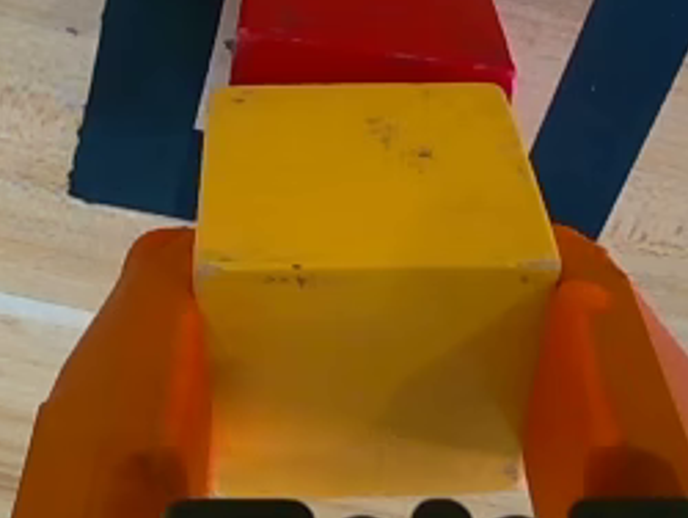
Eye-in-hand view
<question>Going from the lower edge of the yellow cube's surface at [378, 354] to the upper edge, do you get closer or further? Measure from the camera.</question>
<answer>closer</answer>
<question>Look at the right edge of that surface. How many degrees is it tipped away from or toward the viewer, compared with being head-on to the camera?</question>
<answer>5 degrees away</answer>
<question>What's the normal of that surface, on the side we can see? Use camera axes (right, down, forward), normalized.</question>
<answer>x=0.03, y=0.65, z=-0.76</answer>
